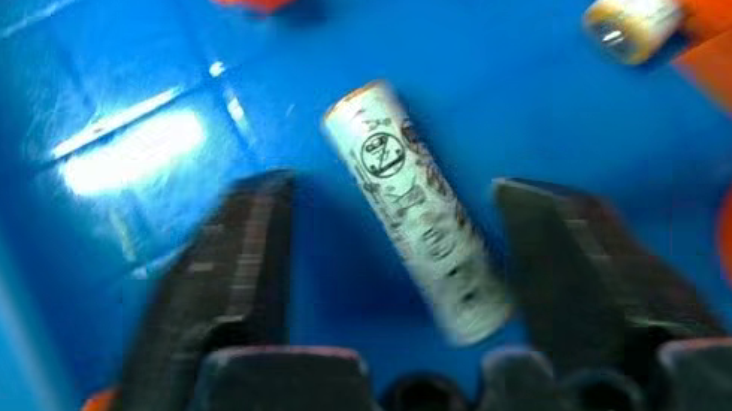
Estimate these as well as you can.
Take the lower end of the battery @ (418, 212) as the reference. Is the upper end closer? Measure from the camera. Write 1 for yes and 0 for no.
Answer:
1
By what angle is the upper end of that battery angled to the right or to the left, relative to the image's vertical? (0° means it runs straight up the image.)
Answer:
left by 31°
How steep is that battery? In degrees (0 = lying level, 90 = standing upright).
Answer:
11°
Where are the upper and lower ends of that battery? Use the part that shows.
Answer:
(349, 94) and (490, 334)
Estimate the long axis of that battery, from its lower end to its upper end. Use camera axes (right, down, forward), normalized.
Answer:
[-0.51, -0.85, -0.16]
